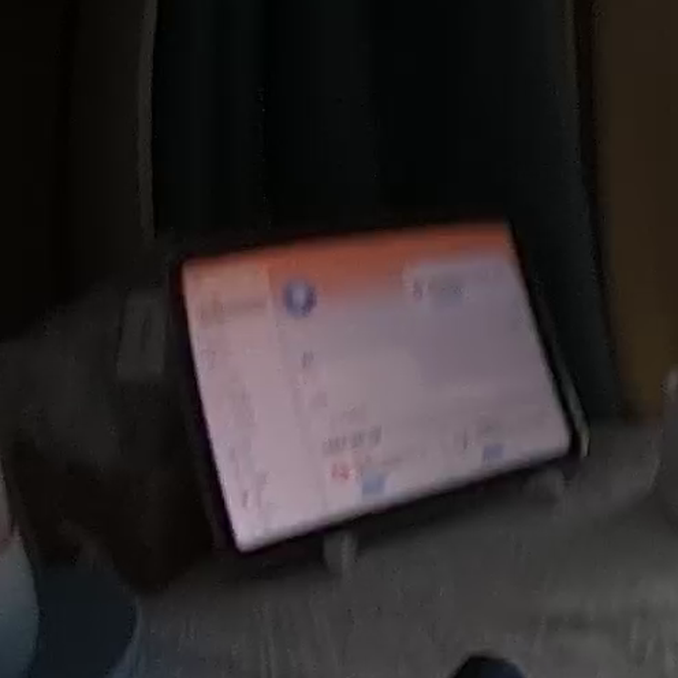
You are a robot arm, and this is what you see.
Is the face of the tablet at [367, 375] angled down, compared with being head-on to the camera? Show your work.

Normal (right, down, forward): x=0.25, y=-0.32, z=-0.91
Result: No.

